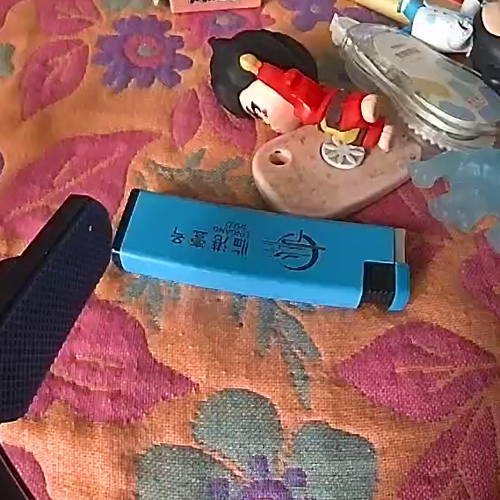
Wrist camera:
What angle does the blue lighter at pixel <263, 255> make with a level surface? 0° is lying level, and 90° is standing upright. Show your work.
Ends: right <412, 276>; left <116, 223>
Axis, left to right (right, down, forward): [0.98, 0.18, -0.07]
Up: [0.03, -0.46, -0.89]
Result: 0°
